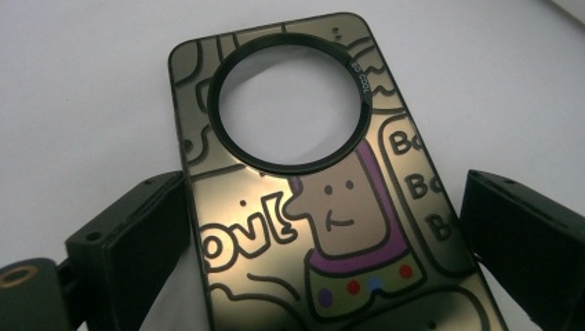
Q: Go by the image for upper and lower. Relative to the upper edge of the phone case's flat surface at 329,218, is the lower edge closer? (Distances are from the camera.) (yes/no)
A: yes
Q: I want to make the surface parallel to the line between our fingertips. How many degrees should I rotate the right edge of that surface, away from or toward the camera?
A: turn it 1 degree toward the camera
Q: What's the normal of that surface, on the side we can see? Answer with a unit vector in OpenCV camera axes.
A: x=0.01, y=-0.35, z=-0.94
